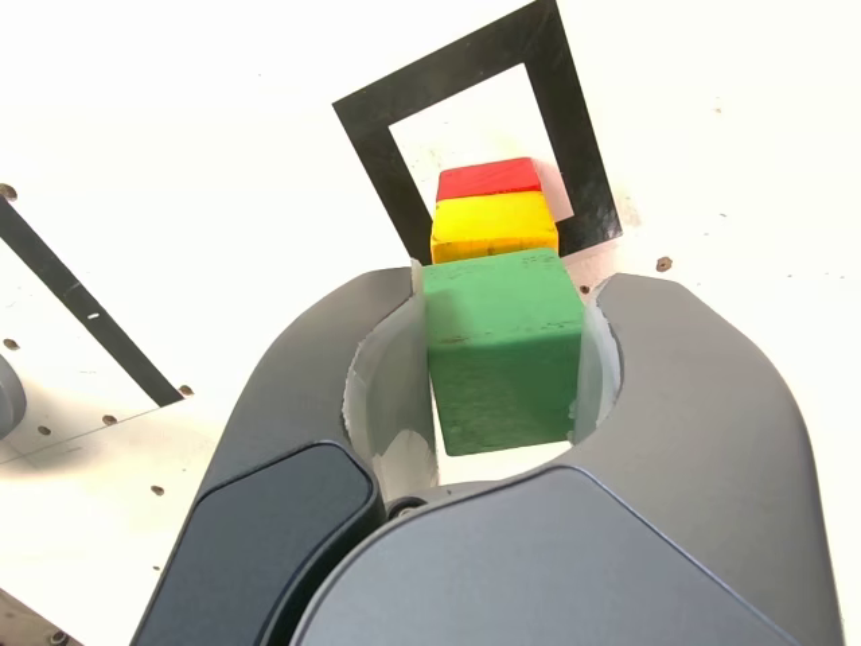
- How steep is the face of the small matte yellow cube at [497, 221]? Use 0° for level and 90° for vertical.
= 88 deg
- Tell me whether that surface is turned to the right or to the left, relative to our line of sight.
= to the left
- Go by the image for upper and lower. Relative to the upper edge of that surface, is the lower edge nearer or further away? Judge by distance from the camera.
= nearer
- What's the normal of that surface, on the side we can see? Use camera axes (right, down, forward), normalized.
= x=-0.16, y=-0.81, z=-0.56
